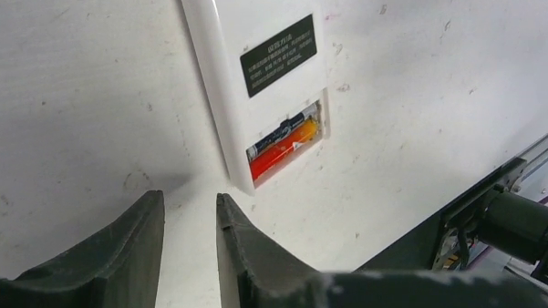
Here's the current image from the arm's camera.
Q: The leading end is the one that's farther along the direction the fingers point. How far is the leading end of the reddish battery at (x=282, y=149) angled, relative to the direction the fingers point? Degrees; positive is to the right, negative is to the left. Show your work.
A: Ends: right (x=317, y=124); left (x=248, y=173)
Axis, left to right (right, down, forward): (0.69, -0.50, 0.52)
Fingers: (-0.10, -0.77, 0.63)
Result: 50
